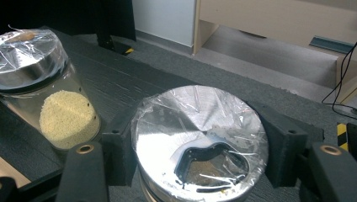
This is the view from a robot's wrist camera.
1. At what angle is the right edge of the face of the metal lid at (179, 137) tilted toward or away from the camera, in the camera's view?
Away from the camera by 4°
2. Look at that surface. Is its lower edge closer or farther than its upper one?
Closer
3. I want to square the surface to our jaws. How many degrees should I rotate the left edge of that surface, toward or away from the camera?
Turn it away from the camera by 3°
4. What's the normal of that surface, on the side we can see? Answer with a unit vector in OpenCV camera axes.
x=0.05, y=-0.60, z=-0.80
